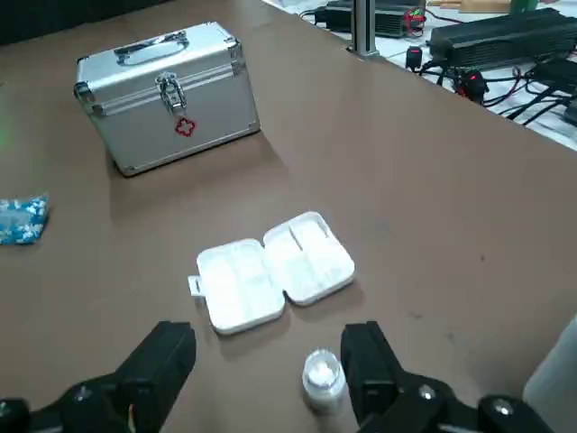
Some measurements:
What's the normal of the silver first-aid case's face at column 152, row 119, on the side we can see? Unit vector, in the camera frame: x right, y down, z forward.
x=0.38, y=0.59, z=-0.71
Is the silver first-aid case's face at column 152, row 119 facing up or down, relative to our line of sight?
Down.
